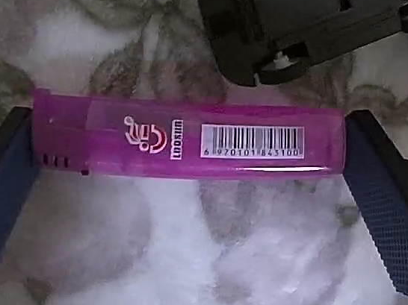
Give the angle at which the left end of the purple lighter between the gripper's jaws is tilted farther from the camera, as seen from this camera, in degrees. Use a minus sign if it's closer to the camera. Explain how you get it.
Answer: Ends: left [29, 128]; right [346, 143]
Axis, right to left (right, down, forward): (-0.99, -0.04, -0.10)
Result: -4
